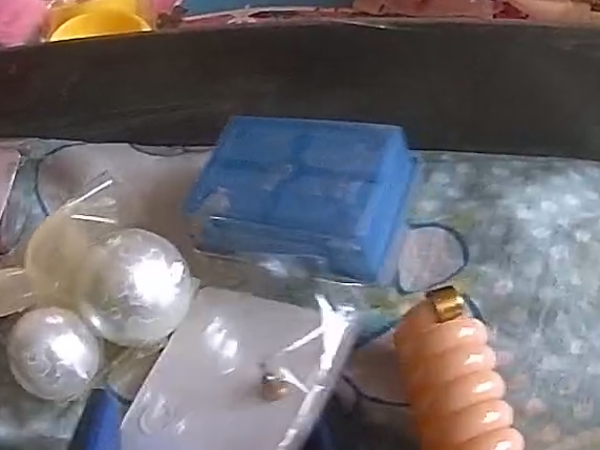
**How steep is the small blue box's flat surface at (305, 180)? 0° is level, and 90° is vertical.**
8°.

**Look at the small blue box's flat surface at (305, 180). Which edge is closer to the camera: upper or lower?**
The lower edge.

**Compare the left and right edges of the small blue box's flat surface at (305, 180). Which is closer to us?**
The right edge.

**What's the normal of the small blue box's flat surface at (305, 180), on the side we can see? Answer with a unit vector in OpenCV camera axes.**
[-0.25, -0.56, -0.79]

